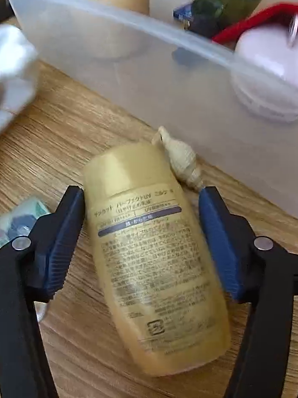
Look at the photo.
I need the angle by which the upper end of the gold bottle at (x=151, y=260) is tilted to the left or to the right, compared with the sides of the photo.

18 degrees left

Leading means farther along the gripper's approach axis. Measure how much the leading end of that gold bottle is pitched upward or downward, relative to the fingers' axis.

38 degrees up

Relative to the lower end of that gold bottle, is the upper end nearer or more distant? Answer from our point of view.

more distant

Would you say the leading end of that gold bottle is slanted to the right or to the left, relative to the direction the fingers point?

left

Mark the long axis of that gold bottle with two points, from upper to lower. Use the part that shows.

(x=116, y=147) and (x=189, y=369)

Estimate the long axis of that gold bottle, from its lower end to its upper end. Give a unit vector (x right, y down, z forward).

[-0.30, -0.89, 0.34]

